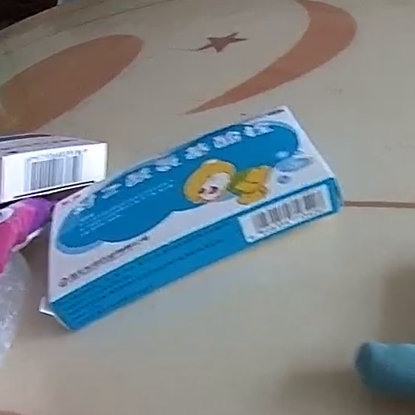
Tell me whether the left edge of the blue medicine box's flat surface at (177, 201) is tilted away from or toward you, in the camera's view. away
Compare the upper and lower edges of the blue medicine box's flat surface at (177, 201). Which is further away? upper
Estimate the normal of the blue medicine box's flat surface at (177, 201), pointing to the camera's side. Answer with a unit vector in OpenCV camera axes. (-0.32, -0.70, -0.64)
